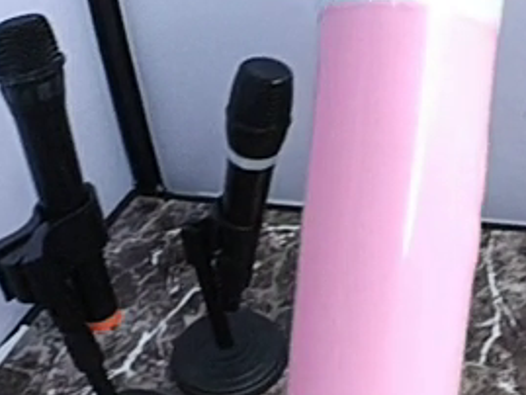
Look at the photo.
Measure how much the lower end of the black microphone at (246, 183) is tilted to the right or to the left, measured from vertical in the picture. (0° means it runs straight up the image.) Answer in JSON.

{"direction": "left", "degrees": 9}

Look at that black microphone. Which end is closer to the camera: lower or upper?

The upper end

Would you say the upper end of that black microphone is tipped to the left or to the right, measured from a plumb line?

Right

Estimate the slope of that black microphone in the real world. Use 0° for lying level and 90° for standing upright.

72 deg

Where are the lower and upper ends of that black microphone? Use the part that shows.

(227, 310) and (267, 57)

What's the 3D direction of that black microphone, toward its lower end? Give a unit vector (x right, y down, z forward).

(-0.14, 0.75, 0.65)

